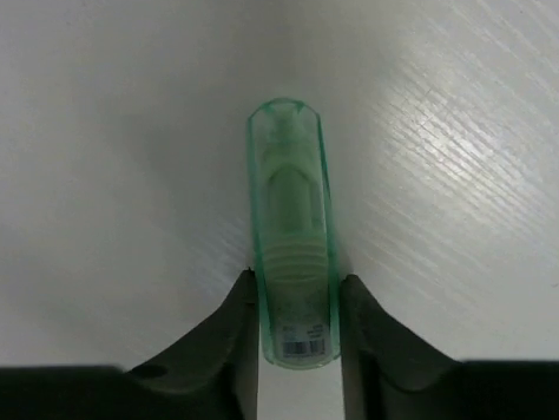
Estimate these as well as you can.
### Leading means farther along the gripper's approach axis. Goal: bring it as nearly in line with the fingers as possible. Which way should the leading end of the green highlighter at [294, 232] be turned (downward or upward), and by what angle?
turn it 51 degrees down

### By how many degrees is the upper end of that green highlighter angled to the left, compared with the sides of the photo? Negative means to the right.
5

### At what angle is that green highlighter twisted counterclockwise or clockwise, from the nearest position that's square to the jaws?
6 degrees CCW

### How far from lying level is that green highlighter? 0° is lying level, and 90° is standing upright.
13 degrees

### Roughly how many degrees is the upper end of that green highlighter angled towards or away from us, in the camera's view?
13 degrees towards

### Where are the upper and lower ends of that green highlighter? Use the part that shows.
[283, 98] and [306, 368]

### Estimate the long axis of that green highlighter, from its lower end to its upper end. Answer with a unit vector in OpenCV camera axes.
x=-0.09, y=-0.98, z=-0.15

